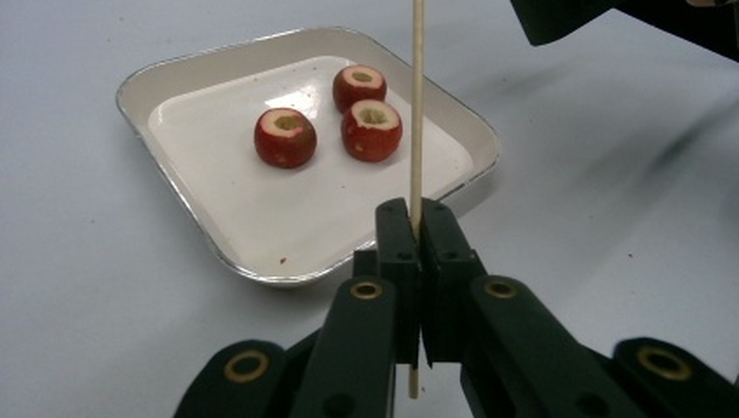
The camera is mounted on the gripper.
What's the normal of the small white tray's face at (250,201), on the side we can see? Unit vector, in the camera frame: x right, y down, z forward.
x=0.14, y=-0.63, z=-0.77

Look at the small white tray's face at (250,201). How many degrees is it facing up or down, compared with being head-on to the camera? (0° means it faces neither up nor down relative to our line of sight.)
40° up

